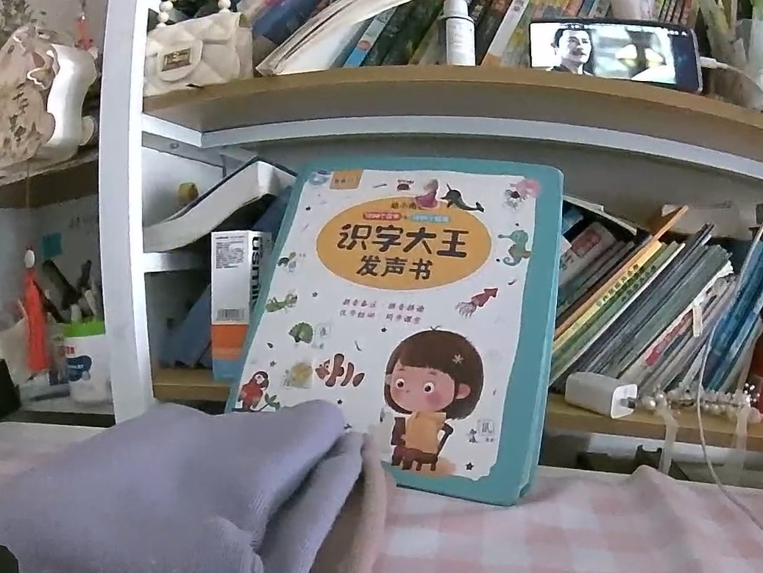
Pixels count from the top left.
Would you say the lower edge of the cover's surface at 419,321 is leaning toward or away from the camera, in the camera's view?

Toward

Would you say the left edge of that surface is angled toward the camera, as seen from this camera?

No

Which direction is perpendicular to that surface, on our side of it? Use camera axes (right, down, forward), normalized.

(-0.26, -0.47, -0.84)

